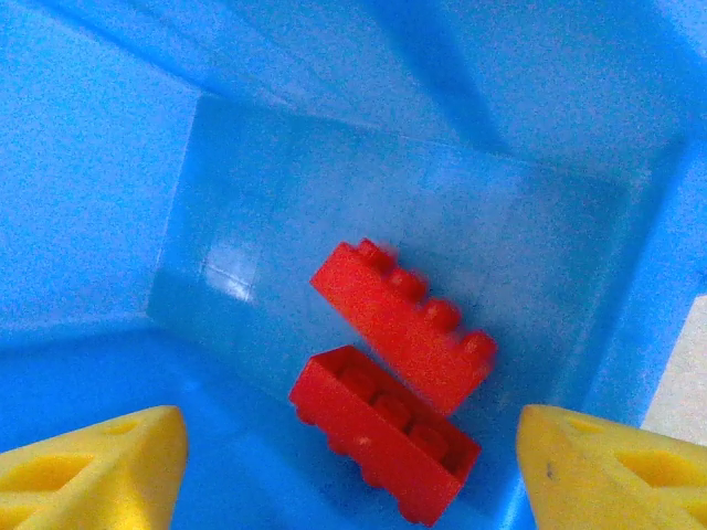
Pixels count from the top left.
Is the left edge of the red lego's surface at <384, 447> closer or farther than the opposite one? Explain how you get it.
Normal (right, down, forward): x=-0.45, y=-0.07, z=-0.89
Result: Farther

